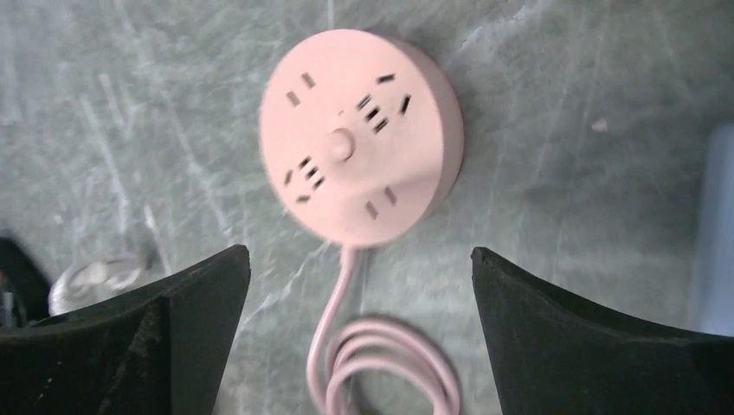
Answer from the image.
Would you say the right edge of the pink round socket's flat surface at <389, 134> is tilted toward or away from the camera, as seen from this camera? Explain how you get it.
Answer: Normal (right, down, forward): x=-0.48, y=0.27, z=-0.84
Result: toward the camera
